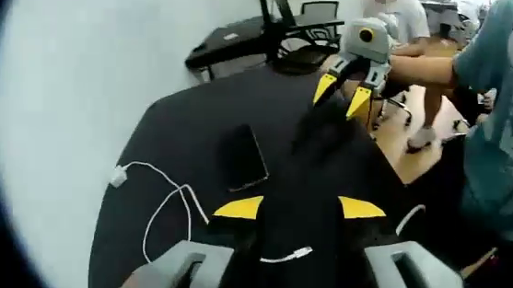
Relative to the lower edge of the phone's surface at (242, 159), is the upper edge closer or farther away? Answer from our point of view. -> farther away
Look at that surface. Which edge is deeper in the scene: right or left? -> left
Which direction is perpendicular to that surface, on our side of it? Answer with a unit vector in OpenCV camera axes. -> [-0.30, -0.69, -0.66]
